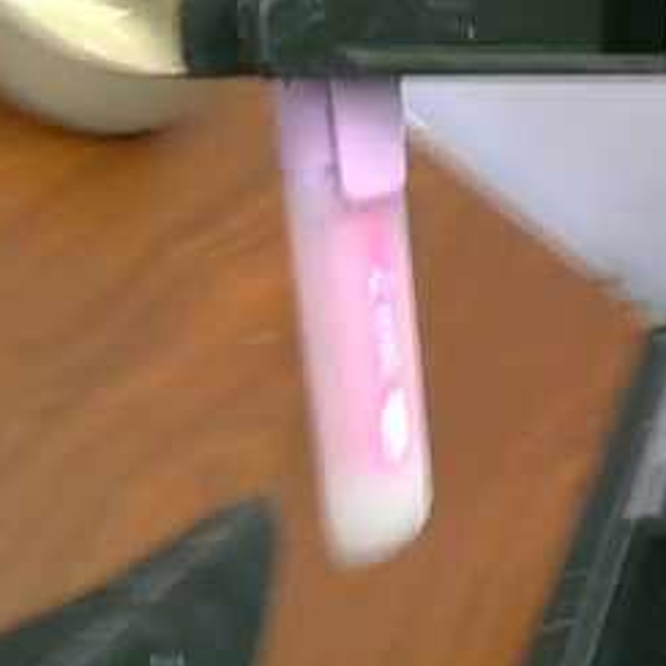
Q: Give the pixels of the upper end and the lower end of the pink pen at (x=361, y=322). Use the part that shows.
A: (x=337, y=78) and (x=385, y=562)
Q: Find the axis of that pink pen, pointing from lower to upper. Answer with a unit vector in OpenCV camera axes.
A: [-0.10, -0.94, -0.32]
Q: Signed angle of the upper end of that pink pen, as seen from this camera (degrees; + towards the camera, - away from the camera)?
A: 19
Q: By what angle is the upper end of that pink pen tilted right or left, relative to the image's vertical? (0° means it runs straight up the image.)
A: Left by 6 degrees.
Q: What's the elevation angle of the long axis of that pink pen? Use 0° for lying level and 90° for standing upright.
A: 48 degrees.
